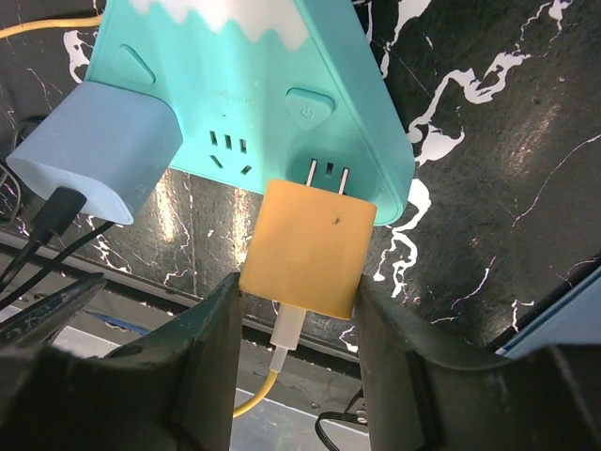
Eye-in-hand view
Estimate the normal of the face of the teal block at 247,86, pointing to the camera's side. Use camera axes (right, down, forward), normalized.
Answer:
[-0.26, 0.82, -0.51]
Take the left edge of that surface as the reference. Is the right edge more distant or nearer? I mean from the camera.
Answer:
nearer
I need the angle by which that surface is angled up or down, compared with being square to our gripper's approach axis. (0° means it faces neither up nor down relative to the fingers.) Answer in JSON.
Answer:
{"direction": "down", "degrees": 9}
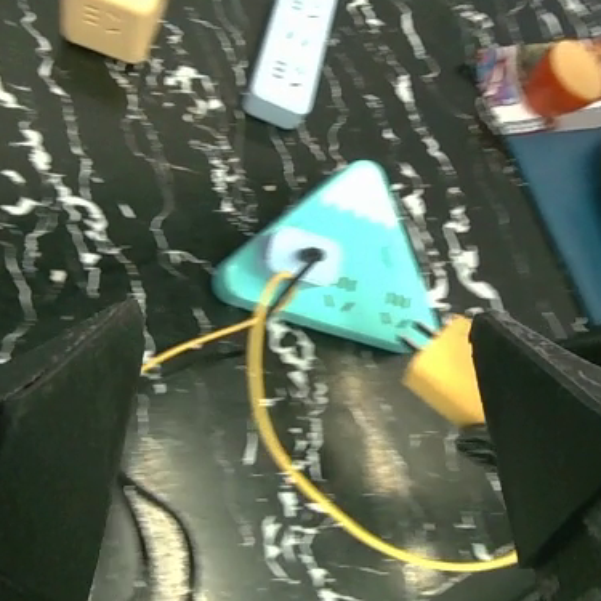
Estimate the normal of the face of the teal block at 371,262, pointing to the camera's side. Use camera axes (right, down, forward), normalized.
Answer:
[0.34, -0.09, -0.94]
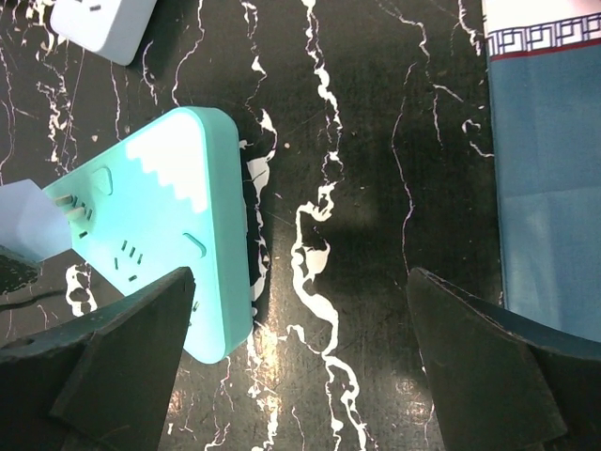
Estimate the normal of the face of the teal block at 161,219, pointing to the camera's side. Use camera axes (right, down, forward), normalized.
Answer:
[-0.34, 0.20, -0.92]
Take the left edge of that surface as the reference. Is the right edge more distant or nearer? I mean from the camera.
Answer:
nearer
